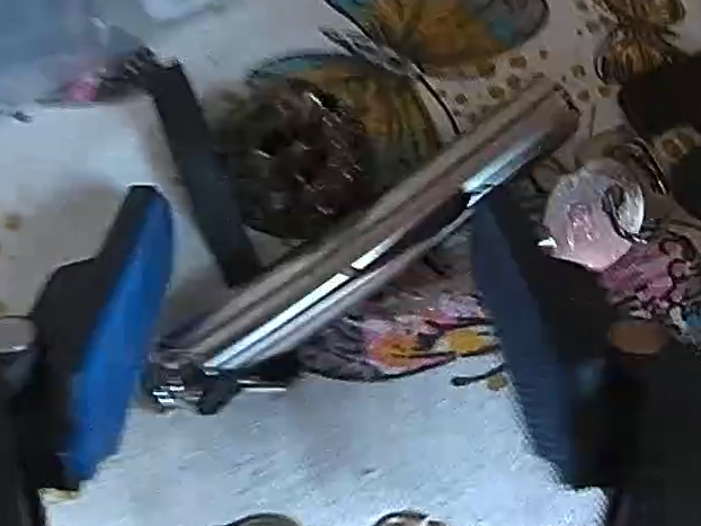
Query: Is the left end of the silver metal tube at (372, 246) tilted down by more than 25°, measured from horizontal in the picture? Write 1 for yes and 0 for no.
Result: 1
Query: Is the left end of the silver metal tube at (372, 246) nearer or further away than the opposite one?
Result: Nearer.
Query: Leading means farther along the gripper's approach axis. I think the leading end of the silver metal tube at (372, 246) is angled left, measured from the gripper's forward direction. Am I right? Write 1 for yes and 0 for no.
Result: 0
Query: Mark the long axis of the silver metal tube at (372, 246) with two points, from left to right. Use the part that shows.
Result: (170, 383) and (565, 95)
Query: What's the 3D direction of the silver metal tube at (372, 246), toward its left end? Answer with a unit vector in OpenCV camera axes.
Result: [-0.77, 0.57, -0.28]
